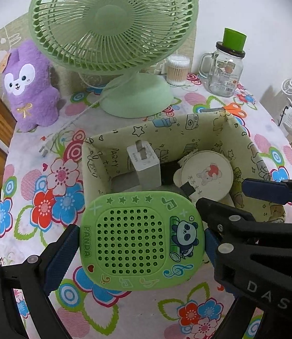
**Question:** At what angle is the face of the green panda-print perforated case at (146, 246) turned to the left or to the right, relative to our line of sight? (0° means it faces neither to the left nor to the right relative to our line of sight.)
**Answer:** right by 1 deg

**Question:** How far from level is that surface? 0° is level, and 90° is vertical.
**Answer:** 3 deg

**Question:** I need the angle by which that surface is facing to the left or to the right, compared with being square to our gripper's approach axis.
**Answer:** left by 2 deg

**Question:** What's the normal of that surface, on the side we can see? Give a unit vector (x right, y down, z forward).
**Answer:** [0.02, -0.44, -0.90]

